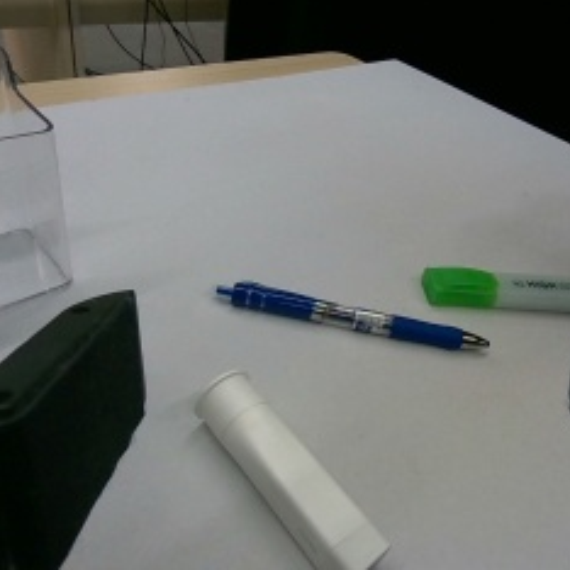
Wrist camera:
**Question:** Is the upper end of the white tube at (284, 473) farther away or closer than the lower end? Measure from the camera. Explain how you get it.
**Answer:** Ends: upper (207, 386); lower (370, 568)
Axis, lower to upper (right, down, forward): x=-0.66, y=-0.57, z=0.50
Result: Farther away

